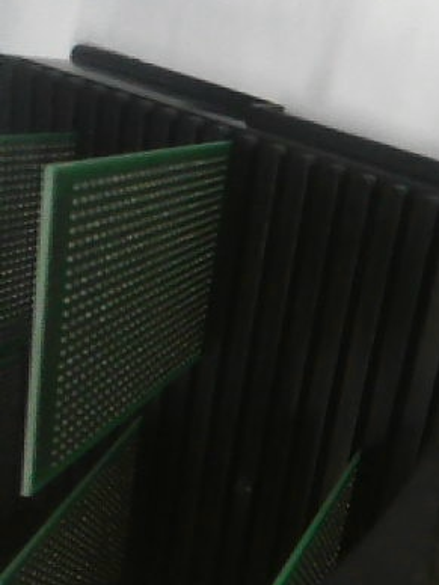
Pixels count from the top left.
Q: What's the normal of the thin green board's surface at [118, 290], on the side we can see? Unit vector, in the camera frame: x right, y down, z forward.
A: x=0.92, y=0.21, z=-0.34
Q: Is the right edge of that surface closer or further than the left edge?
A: Further.
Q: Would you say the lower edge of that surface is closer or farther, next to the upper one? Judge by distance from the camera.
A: Farther.
